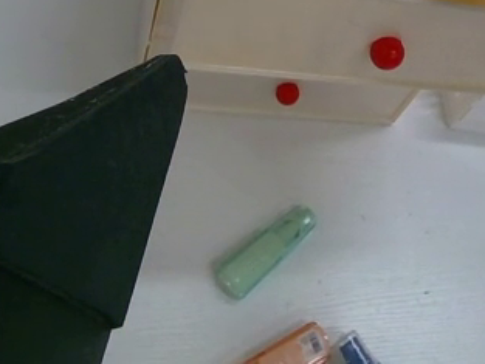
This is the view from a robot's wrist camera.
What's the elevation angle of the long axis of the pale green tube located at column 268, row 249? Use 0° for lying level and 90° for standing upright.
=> 2 deg
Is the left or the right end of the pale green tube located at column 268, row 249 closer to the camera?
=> Left
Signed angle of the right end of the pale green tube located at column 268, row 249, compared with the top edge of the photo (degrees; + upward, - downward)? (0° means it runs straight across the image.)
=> 39
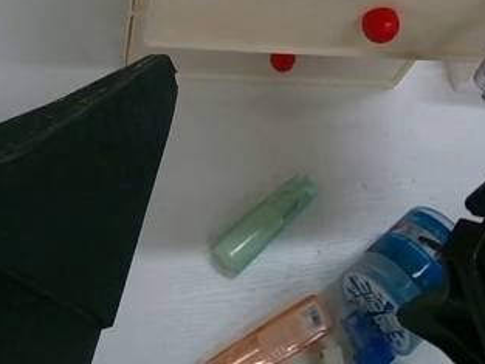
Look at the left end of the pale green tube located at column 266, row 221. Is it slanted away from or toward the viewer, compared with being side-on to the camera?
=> Toward
